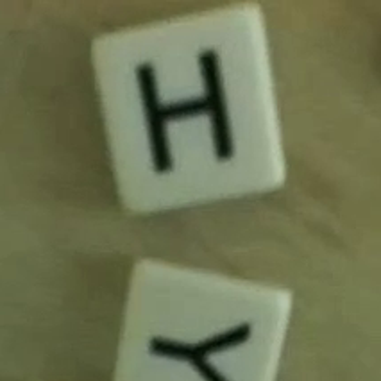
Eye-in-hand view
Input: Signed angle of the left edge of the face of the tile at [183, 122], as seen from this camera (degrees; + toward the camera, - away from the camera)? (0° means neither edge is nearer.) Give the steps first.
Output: Normal (right, down, forward): (-0.11, 0.08, -0.99)
Result: -7
